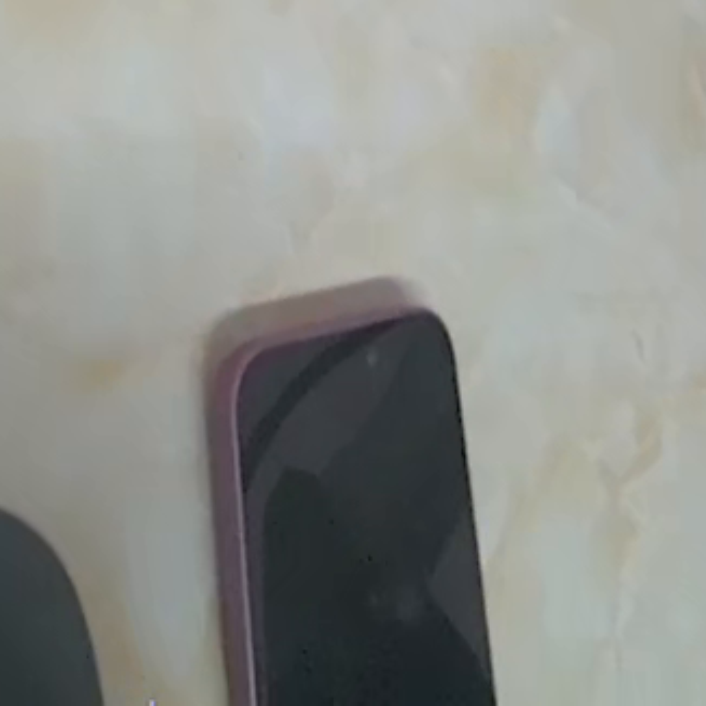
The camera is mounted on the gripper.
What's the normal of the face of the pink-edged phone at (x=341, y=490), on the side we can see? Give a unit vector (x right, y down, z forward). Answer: [0.64, 0.04, -0.77]
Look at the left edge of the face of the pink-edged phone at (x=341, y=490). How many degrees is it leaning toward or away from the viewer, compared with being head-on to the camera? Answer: 39 degrees toward
